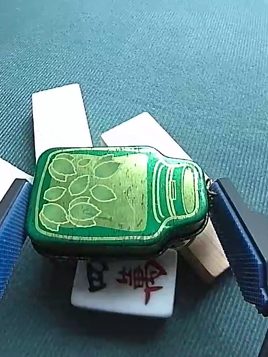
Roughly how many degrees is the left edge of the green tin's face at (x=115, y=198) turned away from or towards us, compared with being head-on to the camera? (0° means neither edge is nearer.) Away by 7°.
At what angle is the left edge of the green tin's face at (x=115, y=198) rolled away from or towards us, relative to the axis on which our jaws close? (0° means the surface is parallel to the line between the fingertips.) Away by 5°.
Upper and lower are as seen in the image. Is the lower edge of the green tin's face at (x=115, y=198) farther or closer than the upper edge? Closer.
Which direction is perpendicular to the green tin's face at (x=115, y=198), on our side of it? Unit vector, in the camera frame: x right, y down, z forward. [-0.06, -0.46, -0.88]
